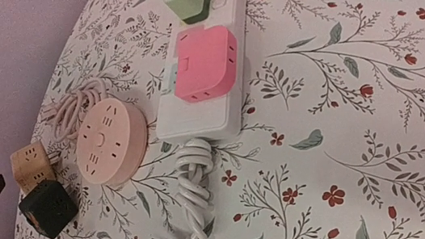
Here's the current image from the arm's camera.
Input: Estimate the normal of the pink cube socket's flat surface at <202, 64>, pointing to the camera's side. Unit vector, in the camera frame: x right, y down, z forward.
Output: x=-0.59, y=-0.28, z=-0.76
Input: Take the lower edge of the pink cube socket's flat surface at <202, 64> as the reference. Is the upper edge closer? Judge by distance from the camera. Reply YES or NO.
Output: NO
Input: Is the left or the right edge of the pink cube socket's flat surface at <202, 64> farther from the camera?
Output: Left.
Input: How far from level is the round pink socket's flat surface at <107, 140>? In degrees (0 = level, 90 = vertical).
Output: 1 degree.
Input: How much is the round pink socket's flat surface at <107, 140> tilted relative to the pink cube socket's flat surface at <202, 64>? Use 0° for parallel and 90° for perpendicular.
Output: 6 degrees.
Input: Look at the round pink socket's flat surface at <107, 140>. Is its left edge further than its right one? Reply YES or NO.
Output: YES
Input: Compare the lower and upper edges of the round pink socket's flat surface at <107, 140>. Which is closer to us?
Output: Lower.
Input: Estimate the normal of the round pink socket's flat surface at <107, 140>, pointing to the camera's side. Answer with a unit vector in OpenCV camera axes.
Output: x=-0.50, y=-0.32, z=-0.80
